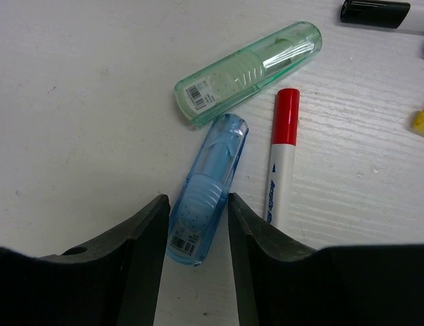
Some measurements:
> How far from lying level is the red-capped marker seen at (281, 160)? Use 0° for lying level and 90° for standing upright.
4°.
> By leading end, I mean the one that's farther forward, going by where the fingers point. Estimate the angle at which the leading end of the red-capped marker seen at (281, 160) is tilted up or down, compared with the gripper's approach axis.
44° up.
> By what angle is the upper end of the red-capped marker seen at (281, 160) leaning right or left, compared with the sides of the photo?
5° right.
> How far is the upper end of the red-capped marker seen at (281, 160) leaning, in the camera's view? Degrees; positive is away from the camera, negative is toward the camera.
-2
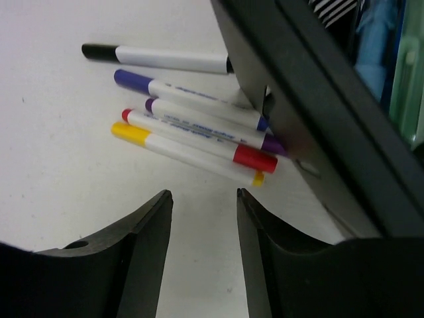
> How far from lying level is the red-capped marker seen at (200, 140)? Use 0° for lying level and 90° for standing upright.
0°.
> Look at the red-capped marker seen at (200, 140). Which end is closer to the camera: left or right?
The right end.
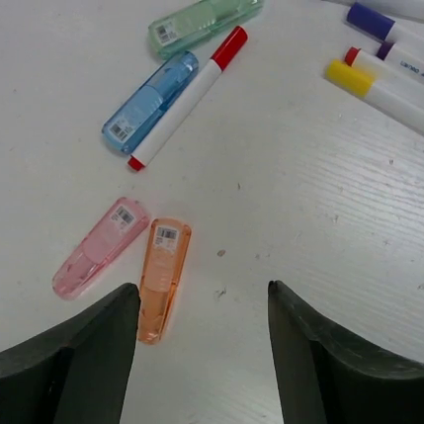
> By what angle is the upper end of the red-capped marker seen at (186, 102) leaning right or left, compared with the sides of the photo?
39° right.
